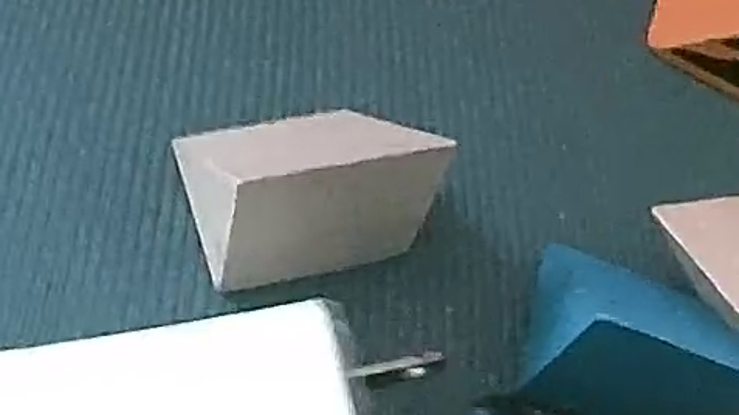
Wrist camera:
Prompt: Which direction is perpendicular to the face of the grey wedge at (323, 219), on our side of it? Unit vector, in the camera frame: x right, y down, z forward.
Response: x=0.40, y=0.74, z=-0.54

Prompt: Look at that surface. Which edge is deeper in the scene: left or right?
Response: The right edge

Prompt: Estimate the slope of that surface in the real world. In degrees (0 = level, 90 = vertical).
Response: 82°

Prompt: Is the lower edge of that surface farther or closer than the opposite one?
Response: Farther

